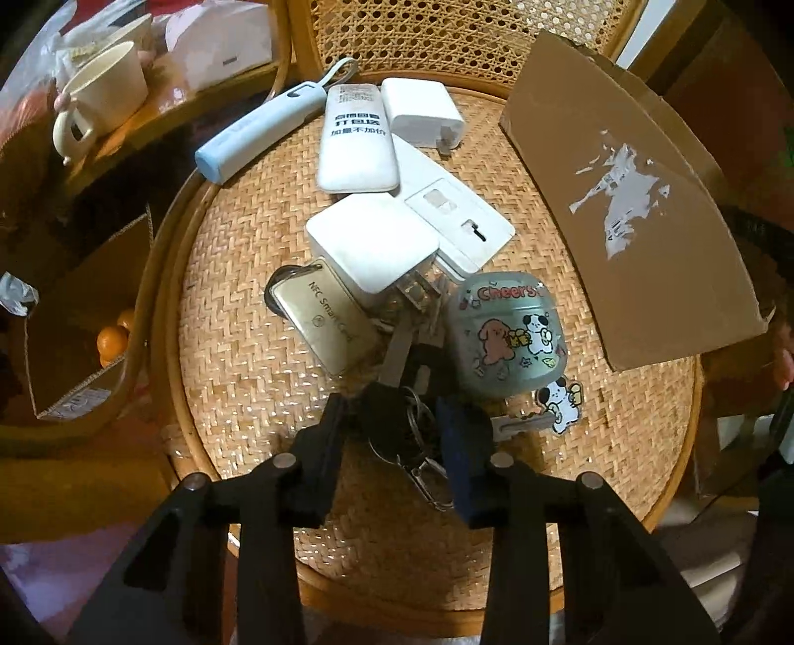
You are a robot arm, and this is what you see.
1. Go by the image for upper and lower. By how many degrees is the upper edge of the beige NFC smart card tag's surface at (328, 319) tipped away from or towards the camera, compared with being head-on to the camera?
Away by 6 deg.
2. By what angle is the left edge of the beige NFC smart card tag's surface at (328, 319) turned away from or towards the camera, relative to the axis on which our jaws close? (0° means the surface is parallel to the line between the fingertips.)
Towards by 12 deg.
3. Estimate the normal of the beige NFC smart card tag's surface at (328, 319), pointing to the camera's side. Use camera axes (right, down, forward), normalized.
(0.23, -0.09, -0.97)
